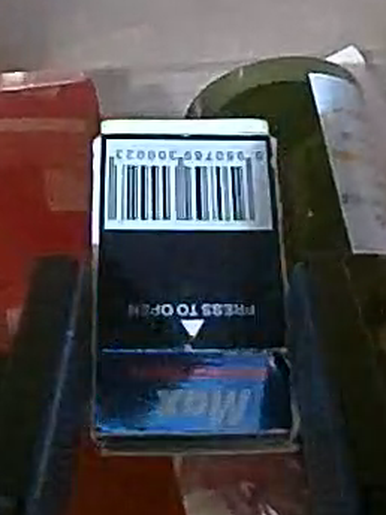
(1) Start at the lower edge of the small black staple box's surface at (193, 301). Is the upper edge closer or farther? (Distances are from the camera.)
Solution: Farther
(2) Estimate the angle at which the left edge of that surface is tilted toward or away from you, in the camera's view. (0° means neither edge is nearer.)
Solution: 2° toward
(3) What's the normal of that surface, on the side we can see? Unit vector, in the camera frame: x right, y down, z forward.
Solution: x=0.03, y=-0.34, z=-0.94
